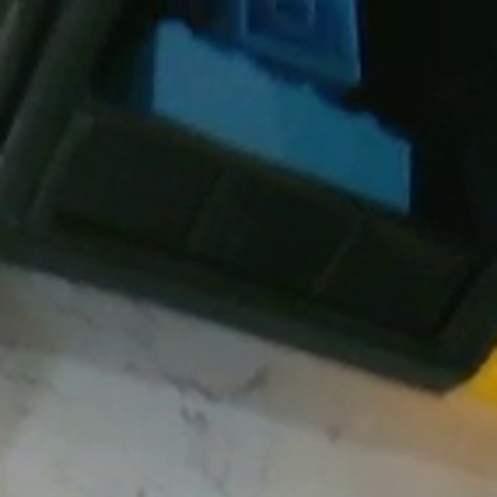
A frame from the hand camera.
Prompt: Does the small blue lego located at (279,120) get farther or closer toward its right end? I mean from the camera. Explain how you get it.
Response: Ends: right (422,184); left (139,59)
Axis, left to right (right, down, forward): (0.77, 0.35, 0.54)
Result: farther

